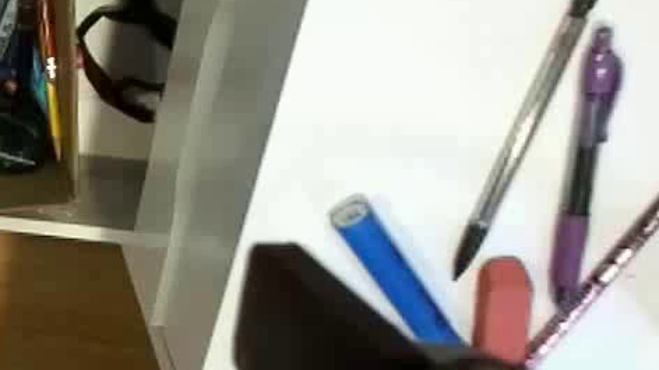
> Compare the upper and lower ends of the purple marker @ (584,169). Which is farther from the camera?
the lower end
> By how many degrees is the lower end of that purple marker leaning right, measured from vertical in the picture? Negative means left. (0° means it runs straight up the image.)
-11
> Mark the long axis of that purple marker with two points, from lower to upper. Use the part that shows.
(557,307) and (611,27)
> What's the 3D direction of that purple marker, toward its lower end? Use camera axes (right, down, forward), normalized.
[-0.06, 0.88, 0.47]
